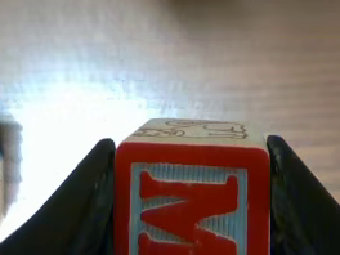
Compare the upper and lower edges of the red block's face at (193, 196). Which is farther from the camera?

Lower

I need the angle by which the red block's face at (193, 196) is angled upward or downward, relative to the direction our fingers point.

30 degrees up

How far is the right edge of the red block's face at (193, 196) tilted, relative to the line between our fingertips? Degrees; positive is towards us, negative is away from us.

3

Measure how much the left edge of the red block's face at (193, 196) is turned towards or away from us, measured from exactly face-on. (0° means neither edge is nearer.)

2 degrees away

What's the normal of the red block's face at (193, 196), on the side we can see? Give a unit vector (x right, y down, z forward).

[-0.08, 0.16, -0.98]

